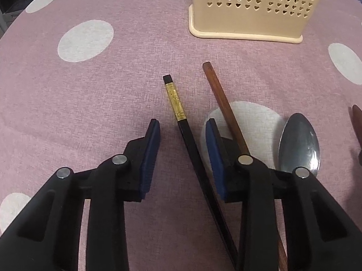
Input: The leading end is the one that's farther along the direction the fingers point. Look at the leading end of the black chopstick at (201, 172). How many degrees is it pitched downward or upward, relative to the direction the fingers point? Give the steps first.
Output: Ends: upper (166, 74); lower (238, 265)
Axis, lower to upper (right, down, forward): x=-0.31, y=-0.91, z=0.28
Fingers: x=0.00, y=-0.55, z=0.84
Result: Up by 39 degrees.
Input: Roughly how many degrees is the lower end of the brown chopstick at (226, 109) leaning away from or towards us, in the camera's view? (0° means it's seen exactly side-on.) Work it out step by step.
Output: Ends: lower (246, 157); upper (204, 62)
Axis, upper to lower (right, down, forward): x=0.29, y=0.91, z=-0.29
Result: Towards by 21 degrees.
